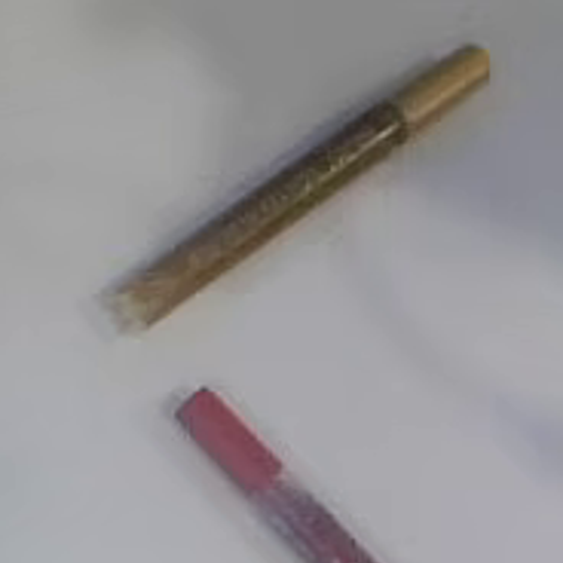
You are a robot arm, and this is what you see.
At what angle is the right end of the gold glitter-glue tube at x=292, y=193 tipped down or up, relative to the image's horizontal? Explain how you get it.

Ends: right x=488, y=55; left x=116, y=318
Result: 35 deg up.

